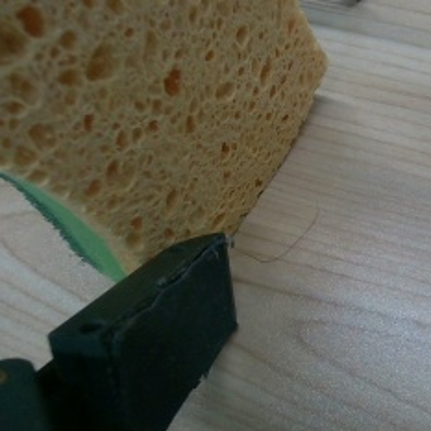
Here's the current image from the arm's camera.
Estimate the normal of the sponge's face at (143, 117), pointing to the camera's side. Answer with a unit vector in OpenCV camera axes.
[0.74, 0.31, -0.60]

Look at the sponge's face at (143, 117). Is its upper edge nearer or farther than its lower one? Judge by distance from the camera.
Nearer.

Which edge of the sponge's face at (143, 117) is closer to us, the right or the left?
The left edge.

